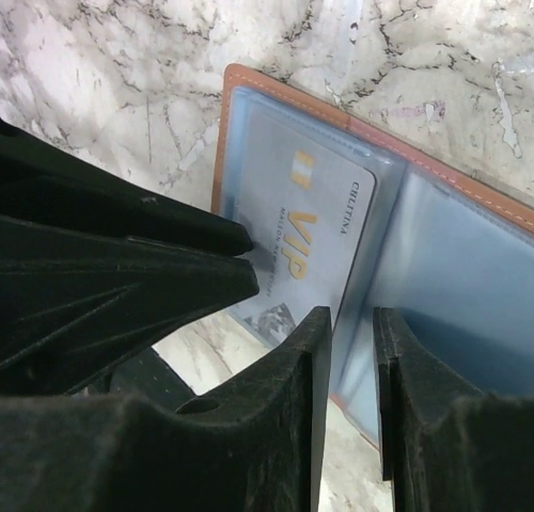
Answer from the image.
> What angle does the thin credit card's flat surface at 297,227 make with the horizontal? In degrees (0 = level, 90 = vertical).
2 degrees
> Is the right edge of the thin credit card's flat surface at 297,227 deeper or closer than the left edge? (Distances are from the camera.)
closer
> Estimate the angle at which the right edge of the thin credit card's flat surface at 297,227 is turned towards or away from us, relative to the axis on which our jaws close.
38 degrees towards us
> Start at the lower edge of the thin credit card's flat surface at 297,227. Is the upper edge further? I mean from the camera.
no
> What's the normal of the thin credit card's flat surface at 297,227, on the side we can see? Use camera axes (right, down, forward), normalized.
x=-0.76, y=0.25, z=-0.60
